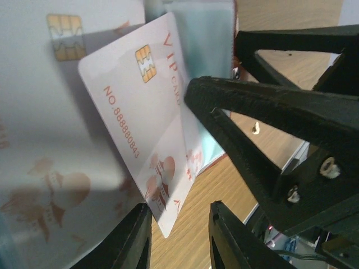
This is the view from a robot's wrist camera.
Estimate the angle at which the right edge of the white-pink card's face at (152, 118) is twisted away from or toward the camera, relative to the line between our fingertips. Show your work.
Normal (right, down, forward): (0.82, 0.17, -0.55)
Line between the fingertips: (1.00, -0.01, 0.00)
Result: 55 degrees away.

